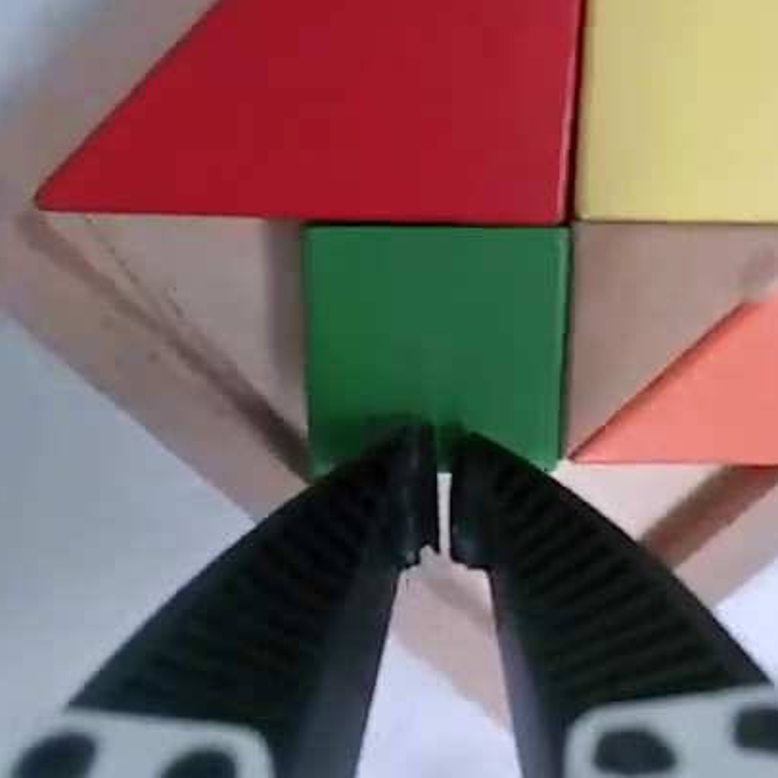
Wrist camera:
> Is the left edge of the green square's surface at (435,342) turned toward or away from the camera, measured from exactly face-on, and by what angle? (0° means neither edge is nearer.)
0°.
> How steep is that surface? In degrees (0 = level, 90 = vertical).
5°.
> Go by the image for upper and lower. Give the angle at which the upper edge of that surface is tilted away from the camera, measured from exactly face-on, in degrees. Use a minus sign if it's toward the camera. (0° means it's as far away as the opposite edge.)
-15
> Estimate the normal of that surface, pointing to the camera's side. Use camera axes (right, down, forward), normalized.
x=-0.05, y=0.31, z=-0.95
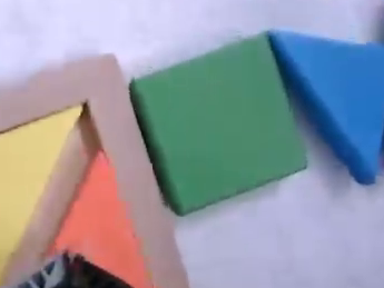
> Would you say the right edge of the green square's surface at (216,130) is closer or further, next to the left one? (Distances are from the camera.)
Further.
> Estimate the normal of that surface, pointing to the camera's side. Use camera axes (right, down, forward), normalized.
x=0.25, y=0.07, z=-0.97
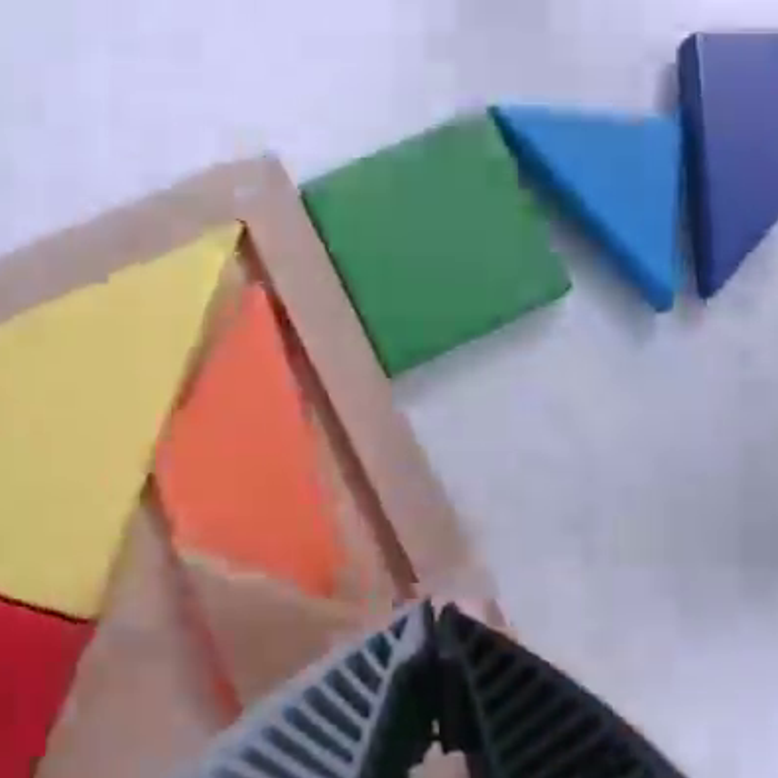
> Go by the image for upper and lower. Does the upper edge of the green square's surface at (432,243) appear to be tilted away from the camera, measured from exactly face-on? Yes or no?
Yes.
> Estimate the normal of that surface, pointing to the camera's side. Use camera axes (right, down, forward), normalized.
x=0.00, y=-0.08, z=-1.00
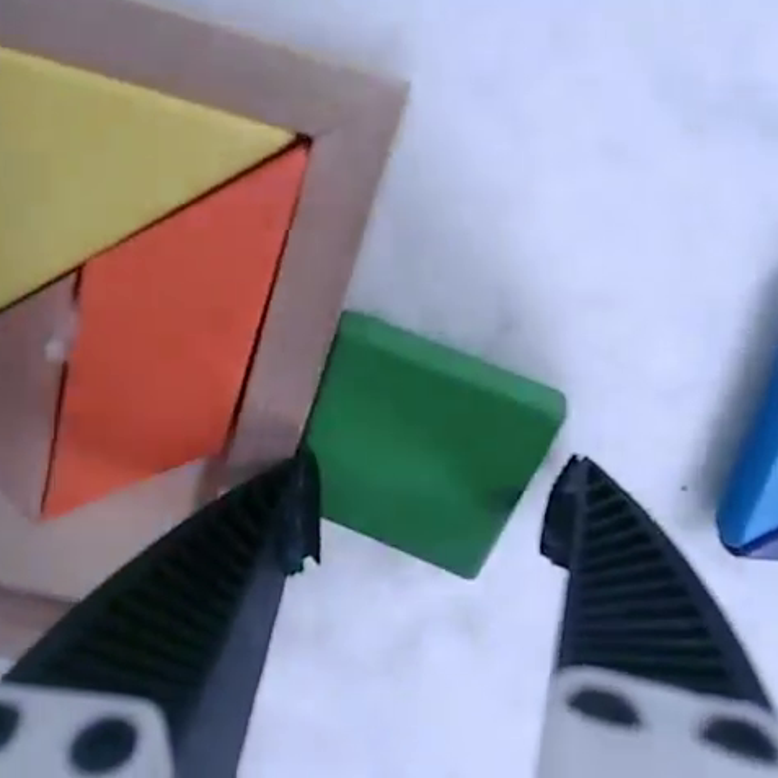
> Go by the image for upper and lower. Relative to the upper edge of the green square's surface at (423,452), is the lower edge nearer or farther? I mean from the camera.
Farther.
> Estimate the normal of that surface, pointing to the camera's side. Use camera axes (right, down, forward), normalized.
x=-0.04, y=0.48, z=-0.87
